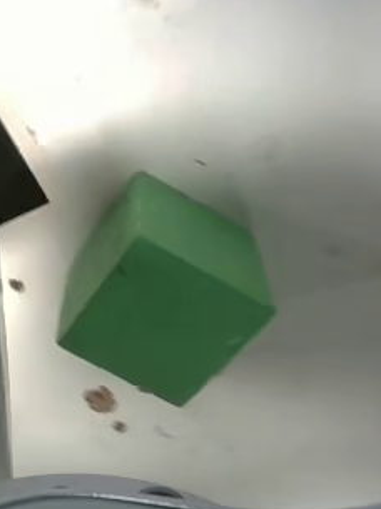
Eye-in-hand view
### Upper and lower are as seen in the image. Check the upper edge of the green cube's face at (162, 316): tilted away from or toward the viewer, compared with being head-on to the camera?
toward

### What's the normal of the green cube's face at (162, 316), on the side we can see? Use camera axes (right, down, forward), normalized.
x=0.07, y=0.50, z=-0.86

